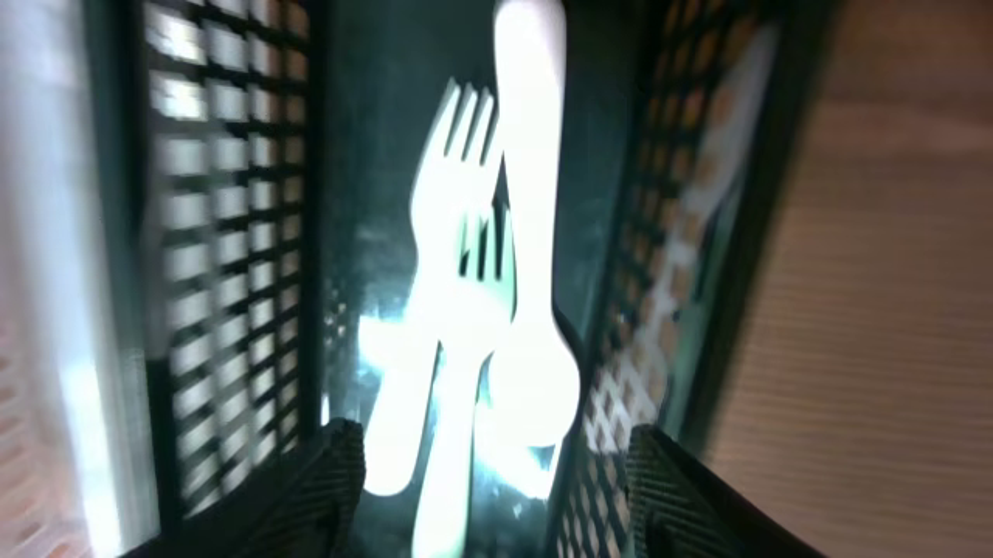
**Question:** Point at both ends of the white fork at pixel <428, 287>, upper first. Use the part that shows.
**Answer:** <475, 87> and <380, 495>

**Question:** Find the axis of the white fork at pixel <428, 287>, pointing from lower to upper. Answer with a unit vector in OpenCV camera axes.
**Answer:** x=0.25, y=-0.93, z=-0.28

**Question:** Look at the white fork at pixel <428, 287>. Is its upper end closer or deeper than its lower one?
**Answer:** closer

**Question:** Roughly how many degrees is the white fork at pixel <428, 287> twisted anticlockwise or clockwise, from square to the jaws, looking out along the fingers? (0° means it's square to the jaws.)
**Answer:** 14 deg clockwise

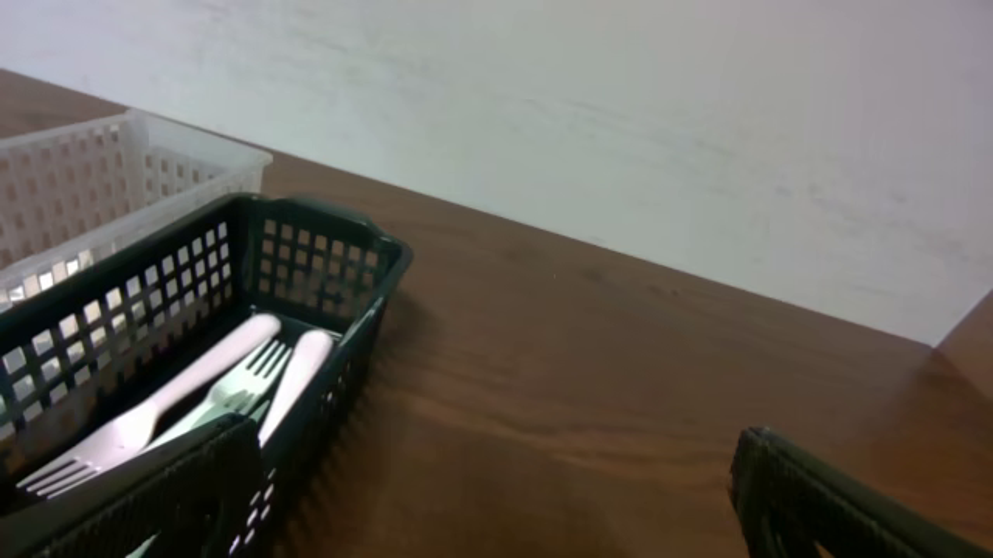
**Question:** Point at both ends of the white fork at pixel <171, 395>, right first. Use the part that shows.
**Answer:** <273, 313> and <35, 501>

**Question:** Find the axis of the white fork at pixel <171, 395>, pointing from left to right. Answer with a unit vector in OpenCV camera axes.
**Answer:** x=0.25, y=-0.44, z=0.86

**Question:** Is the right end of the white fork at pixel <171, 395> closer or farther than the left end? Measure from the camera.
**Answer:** farther

